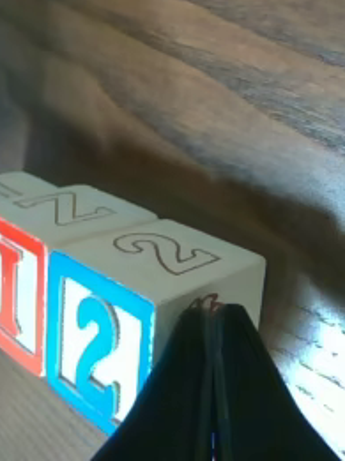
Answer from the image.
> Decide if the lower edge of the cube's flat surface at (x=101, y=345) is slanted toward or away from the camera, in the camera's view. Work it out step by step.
Normal (right, down, forward): [-0.70, 0.14, -0.70]
Result: away
